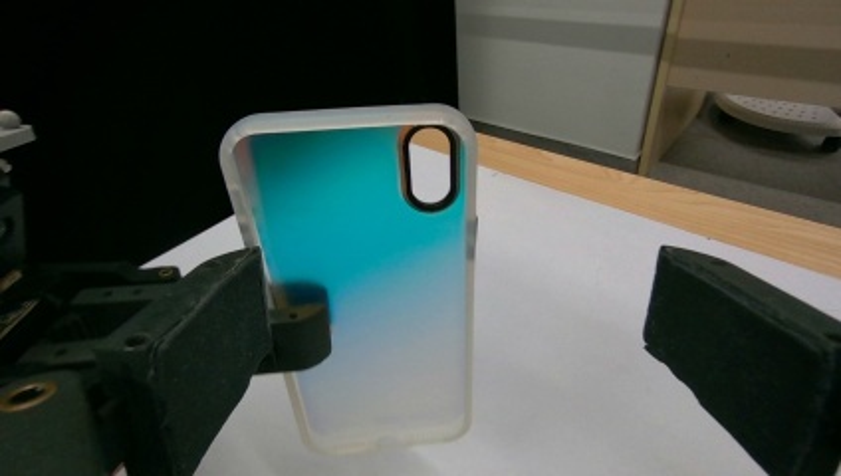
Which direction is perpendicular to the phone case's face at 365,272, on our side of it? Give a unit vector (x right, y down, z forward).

x=0.07, y=0.47, z=-0.88

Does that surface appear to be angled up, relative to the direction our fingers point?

no

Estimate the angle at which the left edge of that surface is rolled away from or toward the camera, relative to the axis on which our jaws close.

toward by 4°

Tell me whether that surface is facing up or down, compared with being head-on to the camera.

down

